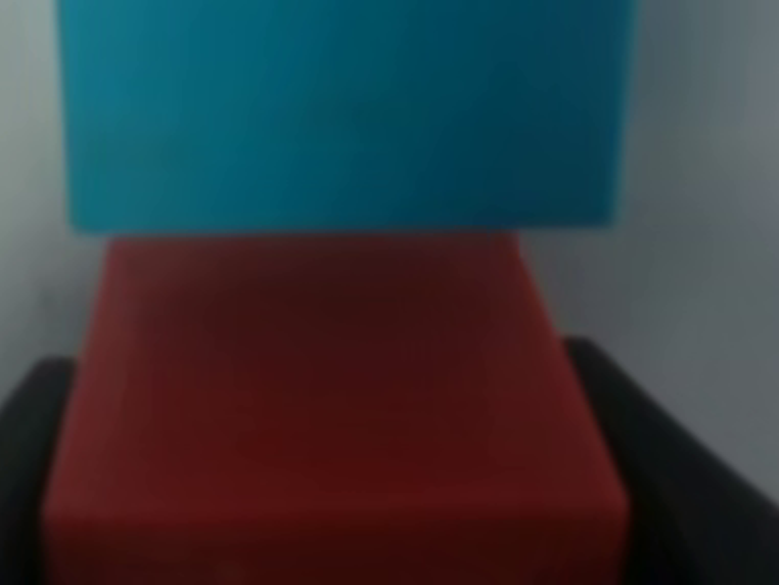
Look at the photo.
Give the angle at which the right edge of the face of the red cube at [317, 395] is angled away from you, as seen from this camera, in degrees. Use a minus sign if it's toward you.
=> 3
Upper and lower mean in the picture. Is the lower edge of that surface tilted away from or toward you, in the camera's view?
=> toward me
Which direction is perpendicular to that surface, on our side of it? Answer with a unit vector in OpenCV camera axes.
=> x=0.06, y=-0.80, z=-0.60
